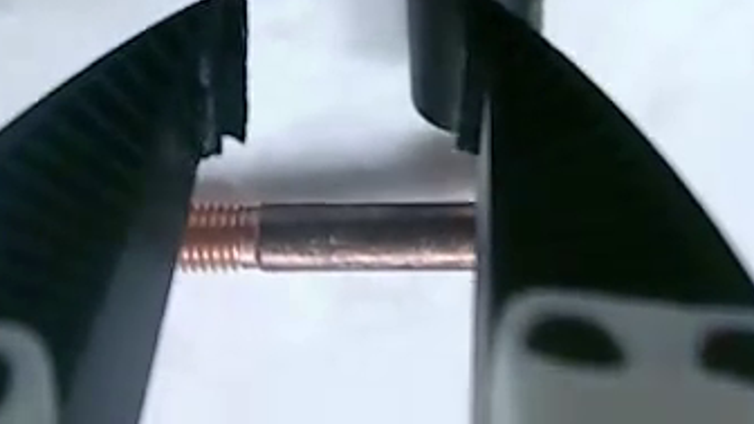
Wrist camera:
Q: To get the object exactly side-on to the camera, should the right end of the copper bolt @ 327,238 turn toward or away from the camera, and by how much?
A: 0°
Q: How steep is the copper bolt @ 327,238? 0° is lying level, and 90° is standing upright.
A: 2°
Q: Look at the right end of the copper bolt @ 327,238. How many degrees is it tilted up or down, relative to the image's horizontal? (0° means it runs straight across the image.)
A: 0°
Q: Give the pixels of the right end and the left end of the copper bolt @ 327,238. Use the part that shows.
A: 473,237 and 181,239
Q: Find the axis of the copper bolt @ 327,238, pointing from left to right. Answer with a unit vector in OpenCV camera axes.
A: (1.00, -0.02, 0.05)
